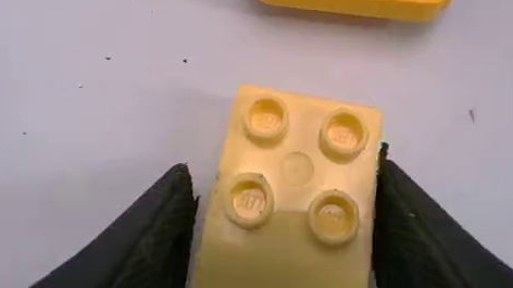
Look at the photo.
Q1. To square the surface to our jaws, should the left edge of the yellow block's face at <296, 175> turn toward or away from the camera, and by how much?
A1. turn it 1 degree toward the camera

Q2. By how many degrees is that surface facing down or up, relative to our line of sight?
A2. 6 degrees up

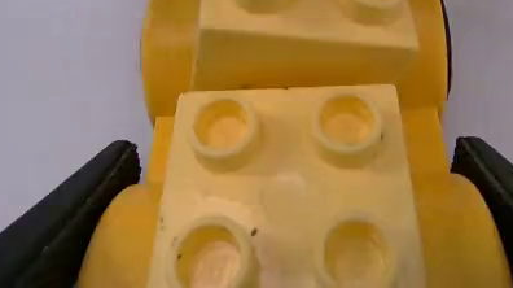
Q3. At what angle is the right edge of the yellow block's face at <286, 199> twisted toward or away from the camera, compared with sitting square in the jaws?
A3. 3 degrees toward

